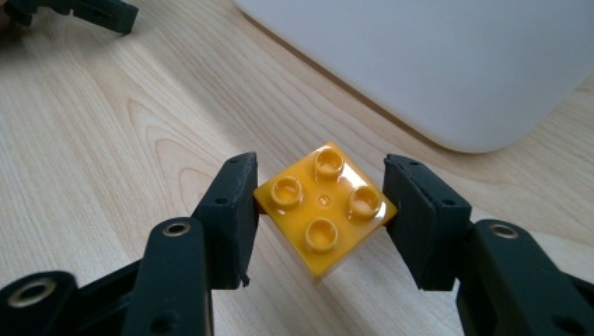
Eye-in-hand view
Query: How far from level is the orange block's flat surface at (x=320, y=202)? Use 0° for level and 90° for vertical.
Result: 4°
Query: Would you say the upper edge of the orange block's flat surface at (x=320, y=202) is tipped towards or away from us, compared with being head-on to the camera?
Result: away
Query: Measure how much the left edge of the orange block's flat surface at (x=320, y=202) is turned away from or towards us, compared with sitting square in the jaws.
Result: away by 1°
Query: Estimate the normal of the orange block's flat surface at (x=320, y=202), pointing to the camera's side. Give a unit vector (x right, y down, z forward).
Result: (-0.01, -0.48, -0.88)
